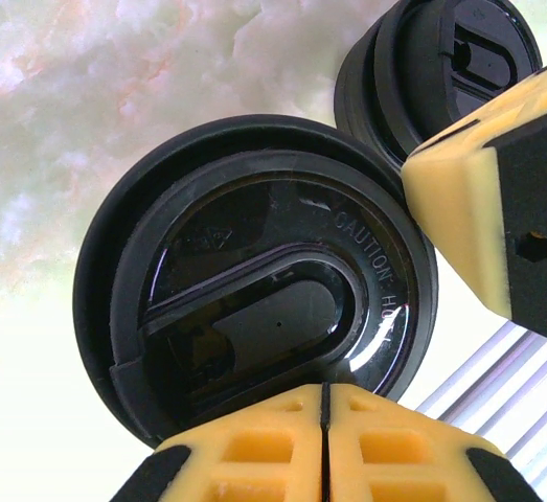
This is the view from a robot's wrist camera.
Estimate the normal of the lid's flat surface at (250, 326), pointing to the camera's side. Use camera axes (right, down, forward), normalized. x=0.22, y=0.07, z=-0.97
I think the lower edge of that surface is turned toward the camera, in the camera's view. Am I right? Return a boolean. False
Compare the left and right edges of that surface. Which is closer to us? Left
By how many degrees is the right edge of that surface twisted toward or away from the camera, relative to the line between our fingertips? Away by 20°
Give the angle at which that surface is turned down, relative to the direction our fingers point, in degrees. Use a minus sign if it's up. -25
